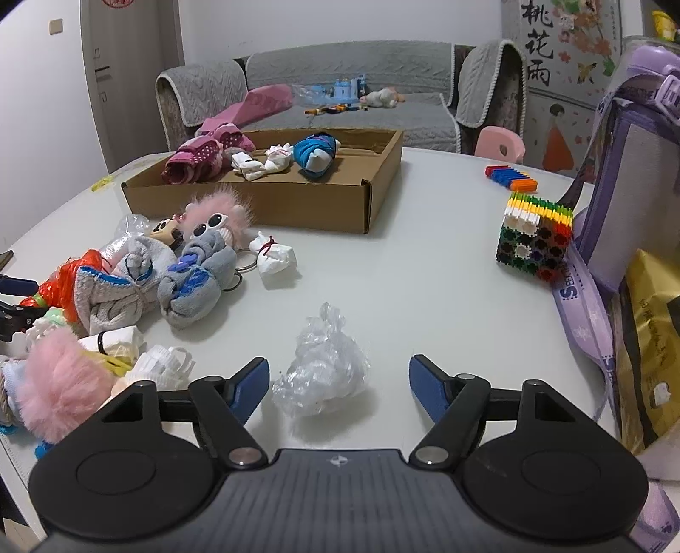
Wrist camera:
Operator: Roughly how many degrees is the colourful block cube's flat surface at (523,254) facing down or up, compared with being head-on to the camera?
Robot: down by 43°
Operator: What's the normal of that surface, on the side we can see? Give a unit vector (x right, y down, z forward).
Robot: (-0.55, 0.71, -0.44)
